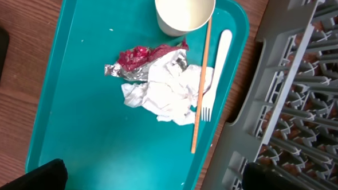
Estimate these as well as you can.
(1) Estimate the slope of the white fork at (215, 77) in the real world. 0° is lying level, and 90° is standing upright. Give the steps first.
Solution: Ends: upper (229, 29); lower (203, 120)
Axis, lower to upper (right, down, forward): [0.25, -0.97, -0.06]
Up: [0.12, 0.10, -0.99]
Result: 1 degree
